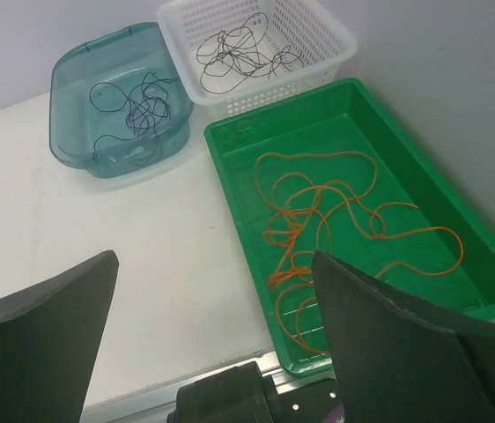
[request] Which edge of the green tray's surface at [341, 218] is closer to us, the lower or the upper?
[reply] The lower edge
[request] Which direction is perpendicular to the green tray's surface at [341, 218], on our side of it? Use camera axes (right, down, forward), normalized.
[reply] [-0.13, -0.56, -0.82]
